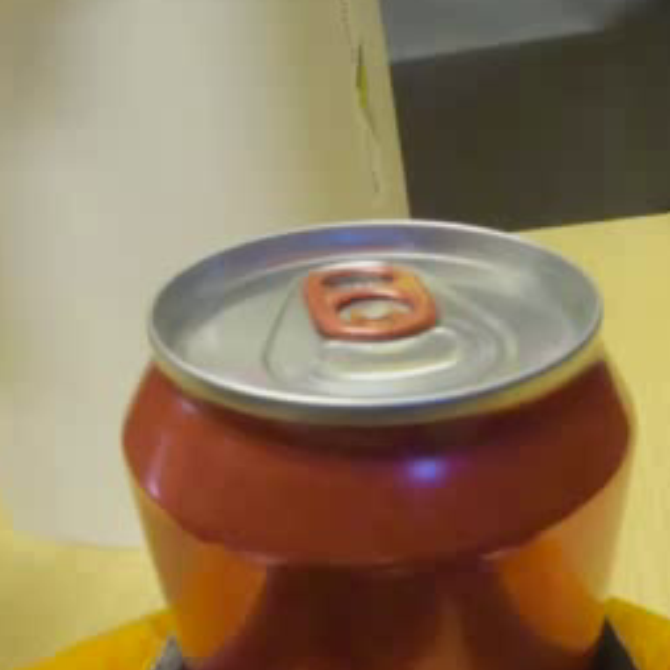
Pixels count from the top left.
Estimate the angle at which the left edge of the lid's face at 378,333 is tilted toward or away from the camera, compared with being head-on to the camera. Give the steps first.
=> Normal (right, down, forward): x=-0.06, y=-0.84, z=-0.54
Result: away by 4 degrees
